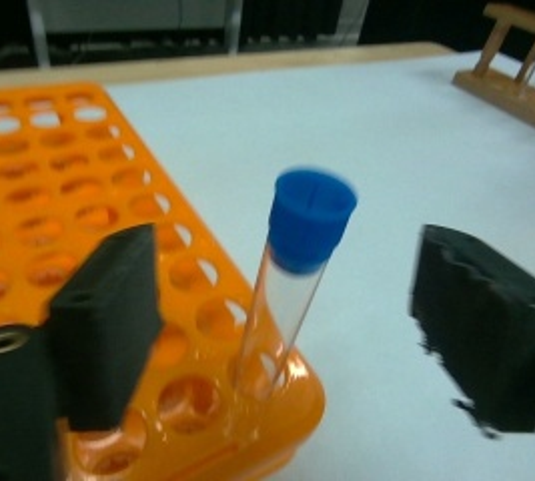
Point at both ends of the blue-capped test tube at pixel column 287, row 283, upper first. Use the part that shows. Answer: column 323, row 172 and column 250, row 397
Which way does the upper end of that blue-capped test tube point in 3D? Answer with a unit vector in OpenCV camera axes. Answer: [0.18, -0.71, -0.68]
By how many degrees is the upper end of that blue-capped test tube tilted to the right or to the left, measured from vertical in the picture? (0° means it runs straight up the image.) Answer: 18 degrees right
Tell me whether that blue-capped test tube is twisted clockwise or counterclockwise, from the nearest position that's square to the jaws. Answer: CW
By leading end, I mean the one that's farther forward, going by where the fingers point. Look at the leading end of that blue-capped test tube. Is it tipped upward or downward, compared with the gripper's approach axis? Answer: Down
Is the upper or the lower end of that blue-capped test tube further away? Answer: Lower
